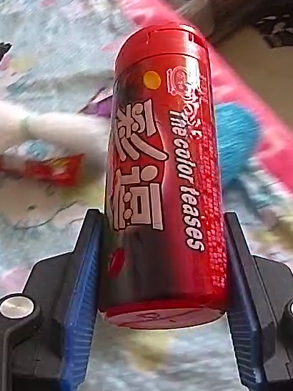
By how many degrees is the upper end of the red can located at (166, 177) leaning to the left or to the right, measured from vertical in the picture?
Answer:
0 deg
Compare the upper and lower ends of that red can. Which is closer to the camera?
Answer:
the lower end
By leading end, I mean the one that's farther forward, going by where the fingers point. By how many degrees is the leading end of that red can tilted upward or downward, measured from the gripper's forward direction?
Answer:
upward by 37 deg
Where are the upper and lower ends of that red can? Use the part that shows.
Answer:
(166, 23) and (166, 329)
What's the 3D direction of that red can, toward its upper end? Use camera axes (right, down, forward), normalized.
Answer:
x=0.02, y=-0.88, z=0.47
